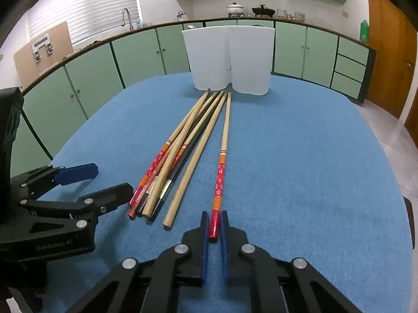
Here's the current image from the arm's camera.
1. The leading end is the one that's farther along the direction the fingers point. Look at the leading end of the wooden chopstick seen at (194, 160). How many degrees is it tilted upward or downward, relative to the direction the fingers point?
Up by 39 degrees.
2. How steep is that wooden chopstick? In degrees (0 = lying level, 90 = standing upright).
1 degree.
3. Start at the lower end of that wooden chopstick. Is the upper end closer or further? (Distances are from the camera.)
Further.
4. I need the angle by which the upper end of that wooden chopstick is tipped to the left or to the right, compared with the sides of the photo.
Right by 24 degrees.
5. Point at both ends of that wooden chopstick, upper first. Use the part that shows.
(226, 94) and (165, 227)
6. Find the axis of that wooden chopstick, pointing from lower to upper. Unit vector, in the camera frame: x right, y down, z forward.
(0.28, -0.71, 0.65)
